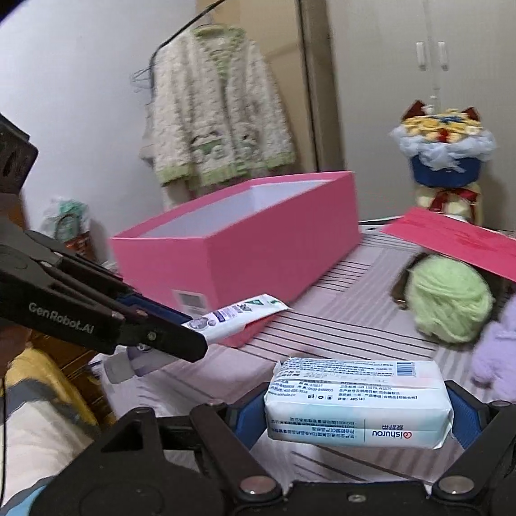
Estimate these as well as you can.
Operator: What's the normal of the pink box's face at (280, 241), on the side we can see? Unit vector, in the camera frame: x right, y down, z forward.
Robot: [0.74, 0.05, -0.67]
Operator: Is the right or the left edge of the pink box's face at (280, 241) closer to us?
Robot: the left edge
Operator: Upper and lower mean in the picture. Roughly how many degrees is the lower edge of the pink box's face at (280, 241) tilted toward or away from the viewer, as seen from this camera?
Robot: away from the viewer by 3°
